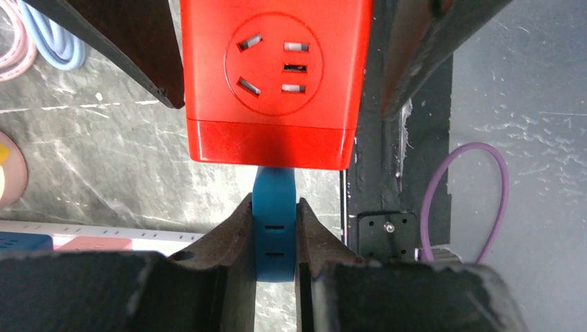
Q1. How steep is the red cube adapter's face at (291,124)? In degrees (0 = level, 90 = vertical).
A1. 9 deg

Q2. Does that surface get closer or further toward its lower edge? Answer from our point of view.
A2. further

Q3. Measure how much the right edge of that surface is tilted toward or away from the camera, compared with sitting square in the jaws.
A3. away by 1 deg

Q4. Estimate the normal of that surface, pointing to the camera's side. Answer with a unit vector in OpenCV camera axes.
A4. [0.01, 0.37, -0.93]

